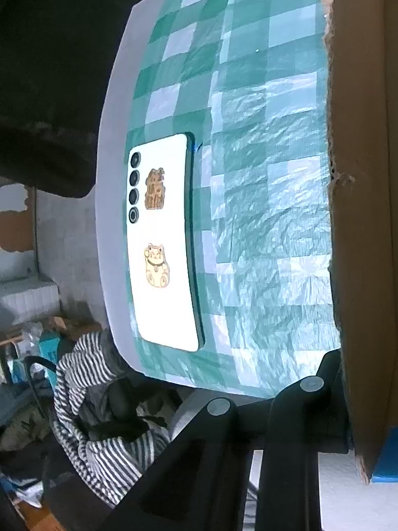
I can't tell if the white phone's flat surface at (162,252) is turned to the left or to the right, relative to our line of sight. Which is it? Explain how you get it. Normal (right, down, forward): (-0.61, 0.14, -0.78)
Result: Left.
